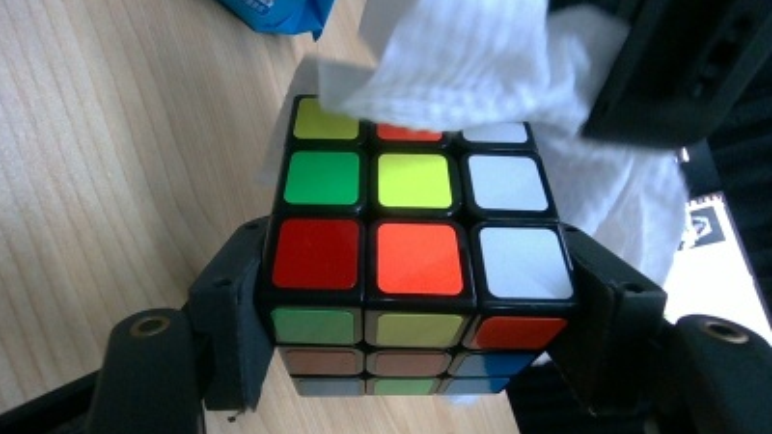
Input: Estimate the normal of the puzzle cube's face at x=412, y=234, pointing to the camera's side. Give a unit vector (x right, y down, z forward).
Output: [0.07, -0.58, -0.81]
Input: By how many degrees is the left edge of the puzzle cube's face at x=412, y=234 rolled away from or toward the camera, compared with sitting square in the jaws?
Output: Toward the camera by 1 deg.
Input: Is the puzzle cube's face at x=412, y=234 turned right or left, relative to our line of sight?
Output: Right.
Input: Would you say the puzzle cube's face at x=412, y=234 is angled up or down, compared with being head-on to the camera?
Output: Up.
